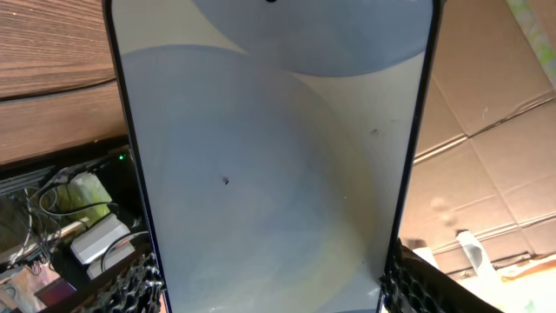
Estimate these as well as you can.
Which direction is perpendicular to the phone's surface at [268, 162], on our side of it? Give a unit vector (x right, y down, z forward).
x=0.04, y=0.31, z=-0.95
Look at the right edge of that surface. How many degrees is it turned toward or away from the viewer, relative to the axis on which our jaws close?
Away by 3°.
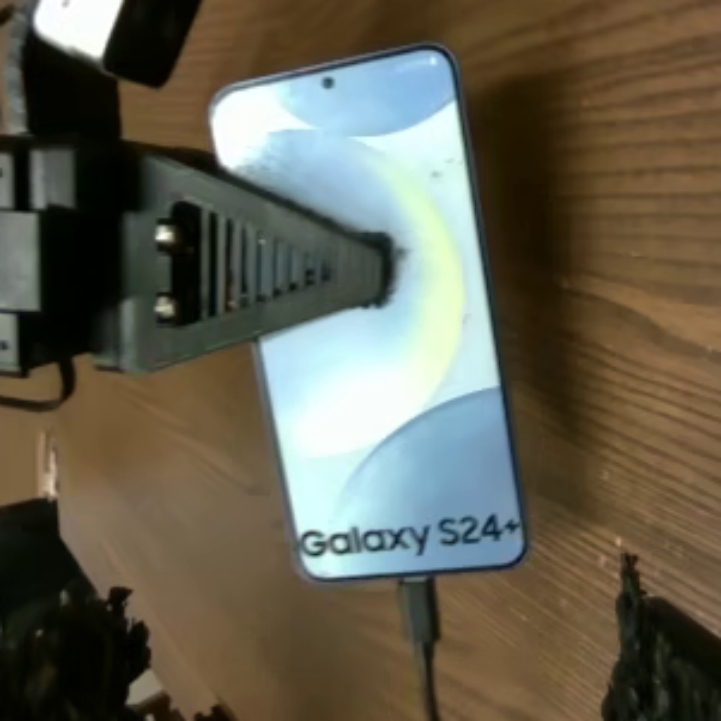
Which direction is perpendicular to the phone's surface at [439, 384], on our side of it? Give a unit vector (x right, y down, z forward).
x=-0.25, y=0.16, z=-0.96
